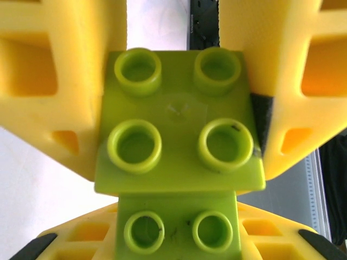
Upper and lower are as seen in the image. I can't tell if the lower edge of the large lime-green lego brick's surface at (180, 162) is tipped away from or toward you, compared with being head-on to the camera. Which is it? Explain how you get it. Normal (right, down, forward): x=0.00, y=-0.31, z=-0.95
Result: Toward.
